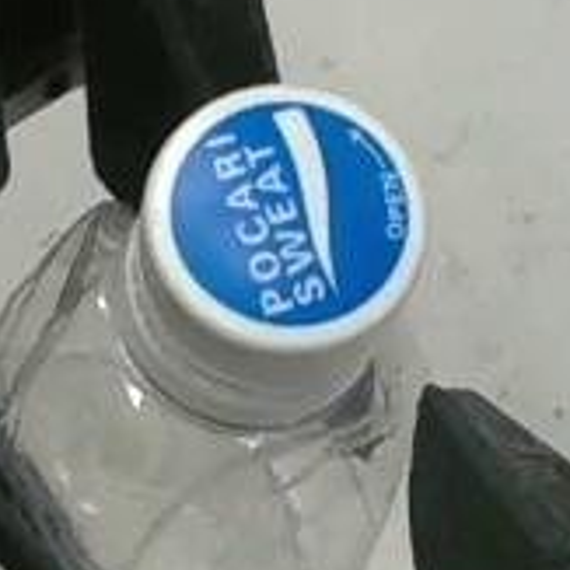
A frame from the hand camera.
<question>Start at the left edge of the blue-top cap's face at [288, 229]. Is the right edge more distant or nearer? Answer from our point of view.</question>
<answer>More distant</answer>
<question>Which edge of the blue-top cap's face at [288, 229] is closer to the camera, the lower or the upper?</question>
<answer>Lower</answer>
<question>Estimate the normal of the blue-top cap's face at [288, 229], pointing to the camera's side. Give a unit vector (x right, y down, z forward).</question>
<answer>[0.18, -0.27, -0.95]</answer>
